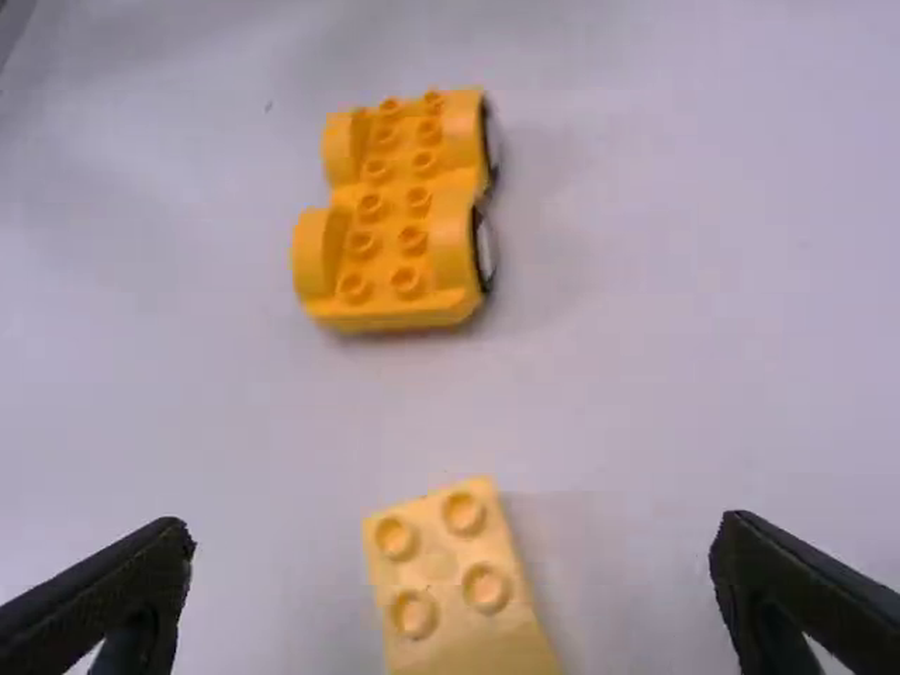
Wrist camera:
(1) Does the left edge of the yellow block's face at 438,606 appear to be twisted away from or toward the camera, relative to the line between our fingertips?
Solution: Away
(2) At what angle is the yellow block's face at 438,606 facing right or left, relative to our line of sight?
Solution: 12° left
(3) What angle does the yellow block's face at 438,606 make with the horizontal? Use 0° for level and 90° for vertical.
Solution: 4°
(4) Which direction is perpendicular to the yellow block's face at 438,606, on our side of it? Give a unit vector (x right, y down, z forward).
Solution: x=-0.19, y=-0.48, z=-0.86
